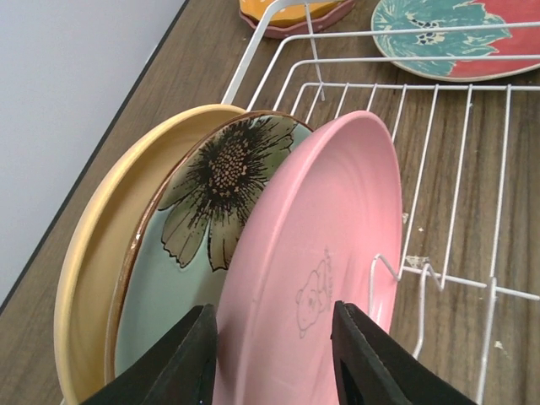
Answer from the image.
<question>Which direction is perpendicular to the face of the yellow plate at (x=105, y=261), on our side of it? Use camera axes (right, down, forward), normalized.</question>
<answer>x=0.83, y=0.06, z=-0.55</answer>
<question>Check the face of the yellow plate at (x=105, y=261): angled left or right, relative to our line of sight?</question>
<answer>Right</answer>
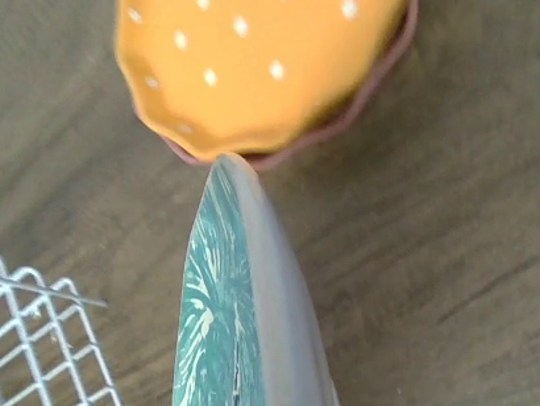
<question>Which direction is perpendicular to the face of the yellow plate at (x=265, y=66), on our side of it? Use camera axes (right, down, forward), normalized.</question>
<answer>x=-0.57, y=-0.19, z=-0.80</answer>
